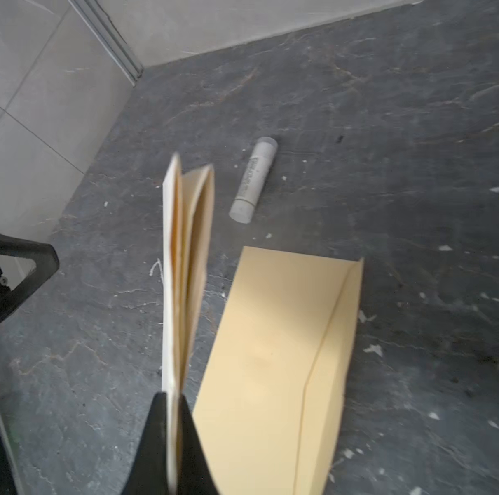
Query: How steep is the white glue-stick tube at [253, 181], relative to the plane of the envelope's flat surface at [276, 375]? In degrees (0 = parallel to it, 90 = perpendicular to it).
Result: 1 degree
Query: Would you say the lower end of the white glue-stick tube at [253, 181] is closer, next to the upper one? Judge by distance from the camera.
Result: Yes
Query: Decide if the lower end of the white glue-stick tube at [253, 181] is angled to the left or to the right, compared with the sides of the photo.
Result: Left
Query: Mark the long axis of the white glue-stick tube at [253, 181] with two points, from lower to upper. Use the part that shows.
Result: [238, 221] and [269, 137]
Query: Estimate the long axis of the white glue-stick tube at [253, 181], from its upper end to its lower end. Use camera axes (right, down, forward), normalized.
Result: [-0.33, 0.90, -0.27]
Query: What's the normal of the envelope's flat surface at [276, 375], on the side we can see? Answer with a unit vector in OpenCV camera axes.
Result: [-0.36, -0.41, -0.84]
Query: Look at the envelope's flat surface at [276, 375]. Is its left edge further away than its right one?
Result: Yes
